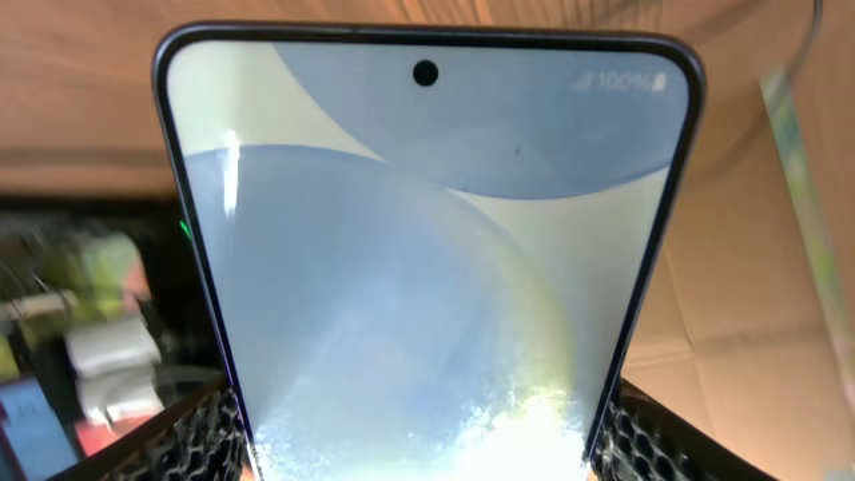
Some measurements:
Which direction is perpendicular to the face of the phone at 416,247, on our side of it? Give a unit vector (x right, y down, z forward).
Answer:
x=-0.02, y=0.47, z=-0.88
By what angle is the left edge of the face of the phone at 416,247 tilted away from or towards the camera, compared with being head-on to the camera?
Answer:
3 degrees away from the camera
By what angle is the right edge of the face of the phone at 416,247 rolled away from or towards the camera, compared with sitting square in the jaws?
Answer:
1 degree towards the camera
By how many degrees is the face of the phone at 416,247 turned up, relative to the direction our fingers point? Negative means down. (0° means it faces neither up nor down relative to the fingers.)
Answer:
-2
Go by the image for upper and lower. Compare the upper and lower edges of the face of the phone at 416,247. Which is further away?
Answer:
the lower edge
